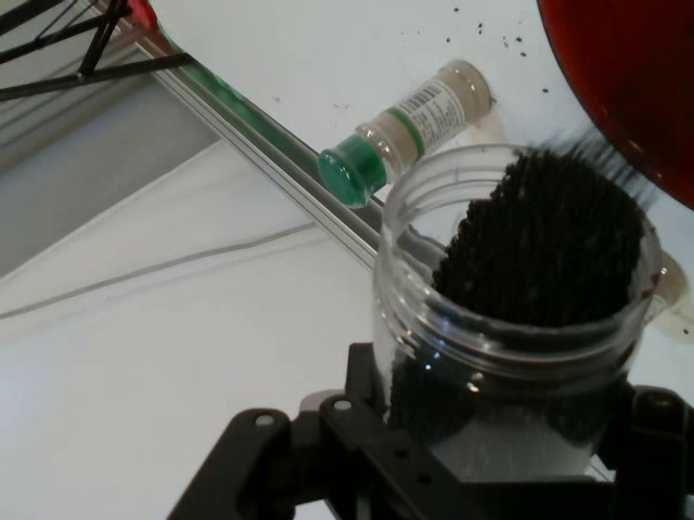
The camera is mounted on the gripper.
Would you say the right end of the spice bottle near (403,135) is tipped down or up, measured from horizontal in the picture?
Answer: up
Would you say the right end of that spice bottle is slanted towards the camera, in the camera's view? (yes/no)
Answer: no
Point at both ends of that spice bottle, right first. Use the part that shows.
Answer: (483,77) and (329,189)
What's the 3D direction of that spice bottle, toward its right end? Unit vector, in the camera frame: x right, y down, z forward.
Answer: x=0.74, y=-0.58, z=0.33
